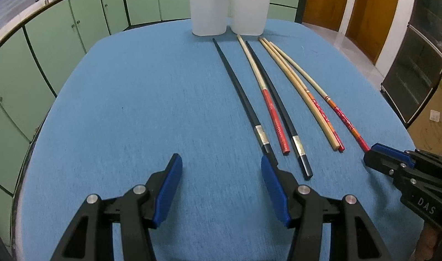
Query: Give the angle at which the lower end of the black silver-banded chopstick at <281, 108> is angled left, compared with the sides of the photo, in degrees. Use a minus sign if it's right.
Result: -25
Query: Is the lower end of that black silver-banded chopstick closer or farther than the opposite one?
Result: Closer.
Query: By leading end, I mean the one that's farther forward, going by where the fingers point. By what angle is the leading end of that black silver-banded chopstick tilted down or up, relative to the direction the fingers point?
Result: 33° up.
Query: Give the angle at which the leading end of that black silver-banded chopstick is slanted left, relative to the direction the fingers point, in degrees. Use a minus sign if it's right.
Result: 8
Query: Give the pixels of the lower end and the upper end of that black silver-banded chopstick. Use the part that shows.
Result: <310, 179> and <245, 41>
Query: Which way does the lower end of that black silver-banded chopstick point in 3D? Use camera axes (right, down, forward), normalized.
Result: x=0.11, y=0.80, z=-0.59
